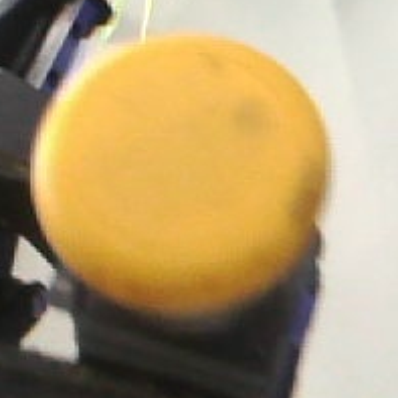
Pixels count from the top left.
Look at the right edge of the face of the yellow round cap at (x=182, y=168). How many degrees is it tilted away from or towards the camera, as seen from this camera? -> 4° towards
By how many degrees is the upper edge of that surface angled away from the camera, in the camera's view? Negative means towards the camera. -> 26
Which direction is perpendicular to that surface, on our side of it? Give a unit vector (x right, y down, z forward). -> (-0.04, -0.41, -0.91)
